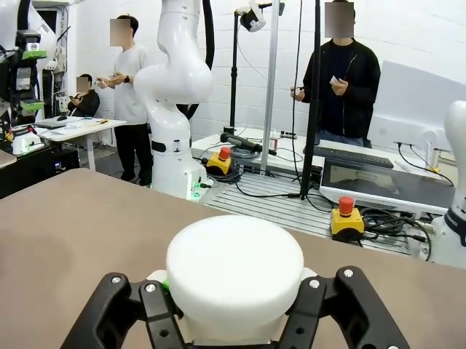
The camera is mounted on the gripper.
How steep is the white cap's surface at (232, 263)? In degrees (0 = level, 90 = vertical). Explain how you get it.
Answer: Normal (right, down, forward): (-0.07, -0.90, -0.43)
Up: (0.04, -0.94, -0.35)
Result: 8°
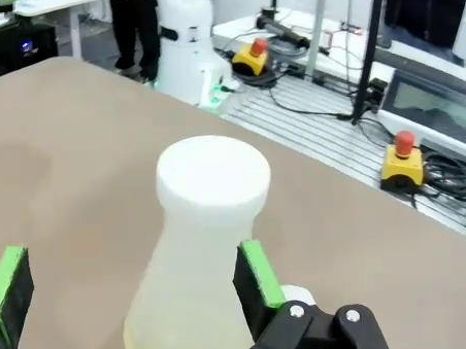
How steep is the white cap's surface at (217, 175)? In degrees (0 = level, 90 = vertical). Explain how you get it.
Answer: Normal (right, down, forward): (0.11, -0.79, -0.60)
Up: (0.10, -0.80, -0.60)
Result: 1°
